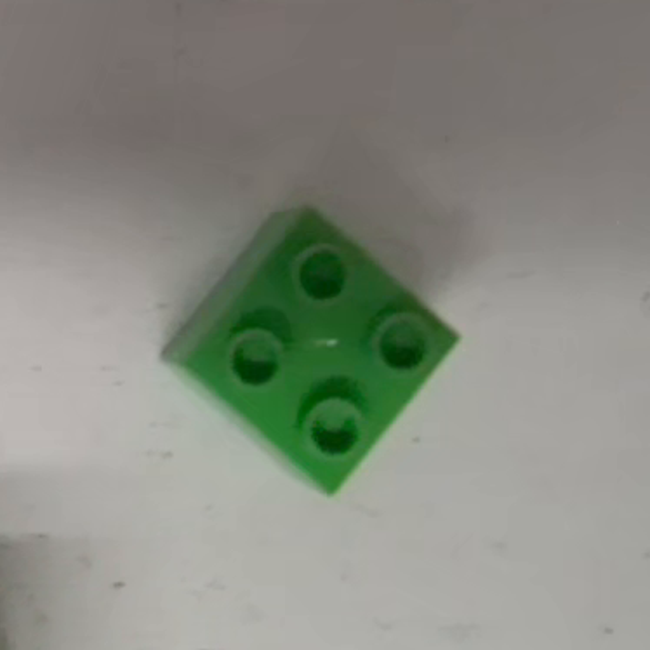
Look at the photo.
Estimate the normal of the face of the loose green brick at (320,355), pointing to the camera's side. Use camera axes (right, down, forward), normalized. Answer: x=0.32, y=0.02, z=-0.95
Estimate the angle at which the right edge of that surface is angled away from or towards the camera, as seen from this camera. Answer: Away by 19 degrees
